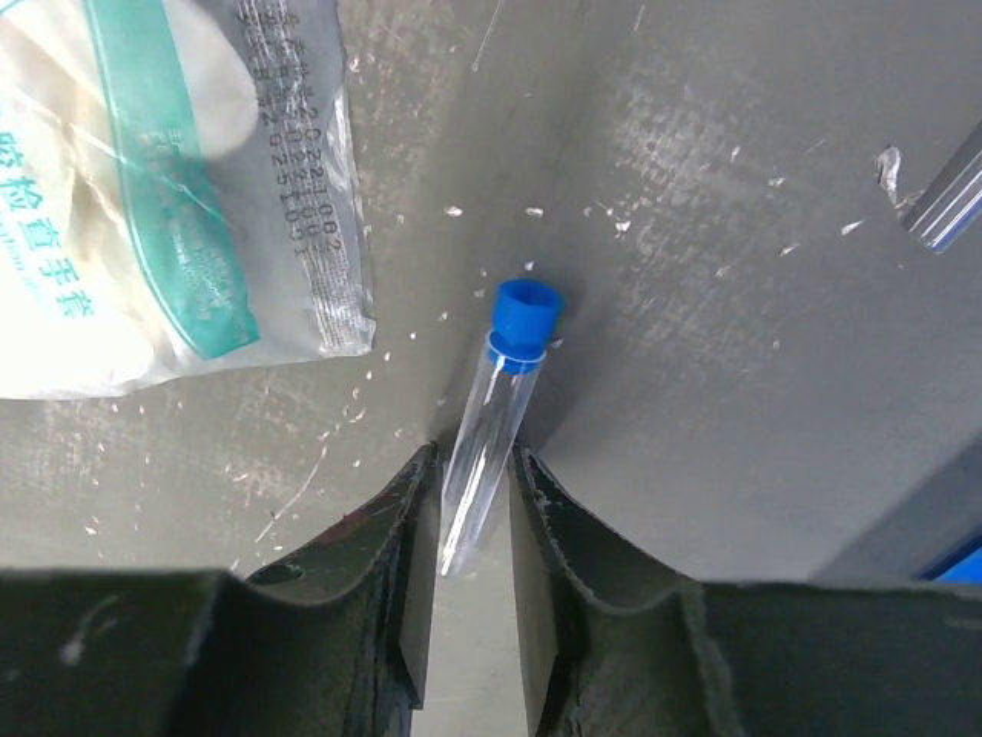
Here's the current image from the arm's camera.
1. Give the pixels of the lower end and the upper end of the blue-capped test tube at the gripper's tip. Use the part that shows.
(x=443, y=575) and (x=535, y=281)
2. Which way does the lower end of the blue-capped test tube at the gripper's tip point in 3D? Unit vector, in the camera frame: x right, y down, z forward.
[-0.23, 0.79, 0.57]
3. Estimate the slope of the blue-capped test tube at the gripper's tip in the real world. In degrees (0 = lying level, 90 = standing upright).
3°.
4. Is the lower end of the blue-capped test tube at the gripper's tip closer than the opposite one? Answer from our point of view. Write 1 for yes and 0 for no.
0
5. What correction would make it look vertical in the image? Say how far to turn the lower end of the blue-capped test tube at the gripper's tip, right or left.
Turn it 17° right.
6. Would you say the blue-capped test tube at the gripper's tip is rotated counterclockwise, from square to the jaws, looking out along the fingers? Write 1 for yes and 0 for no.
0
